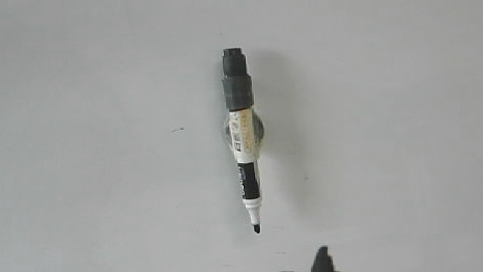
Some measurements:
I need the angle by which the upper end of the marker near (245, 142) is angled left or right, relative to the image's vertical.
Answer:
7° left
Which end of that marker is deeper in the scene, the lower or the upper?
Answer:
lower
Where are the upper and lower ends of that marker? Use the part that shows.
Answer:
(234, 48) and (256, 233)
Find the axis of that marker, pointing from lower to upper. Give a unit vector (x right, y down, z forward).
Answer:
[-0.11, -0.97, -0.22]
